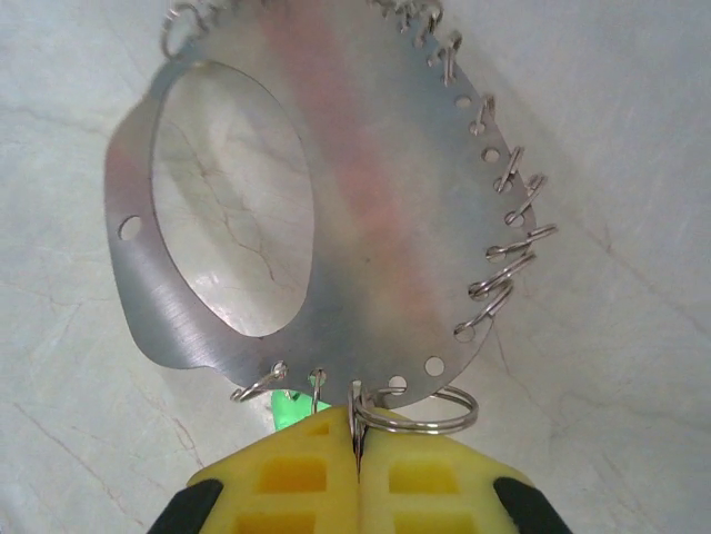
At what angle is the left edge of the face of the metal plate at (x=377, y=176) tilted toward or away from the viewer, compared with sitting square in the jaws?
away from the viewer by 17°

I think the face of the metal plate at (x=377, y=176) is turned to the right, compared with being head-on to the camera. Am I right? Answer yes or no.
no

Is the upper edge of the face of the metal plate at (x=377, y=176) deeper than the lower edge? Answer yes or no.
yes

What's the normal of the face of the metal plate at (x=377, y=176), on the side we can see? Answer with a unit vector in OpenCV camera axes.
x=-0.29, y=-0.09, z=-0.95

